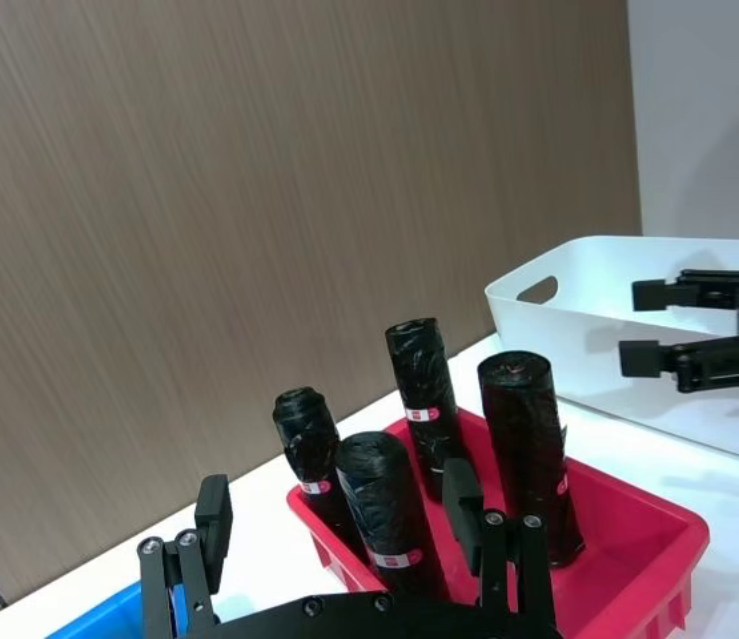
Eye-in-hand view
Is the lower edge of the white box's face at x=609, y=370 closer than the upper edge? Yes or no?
No.
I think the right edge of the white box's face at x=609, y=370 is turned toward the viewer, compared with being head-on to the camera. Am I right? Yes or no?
Yes.
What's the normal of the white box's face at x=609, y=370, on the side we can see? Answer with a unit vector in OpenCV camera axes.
[-0.77, 0.48, -0.42]
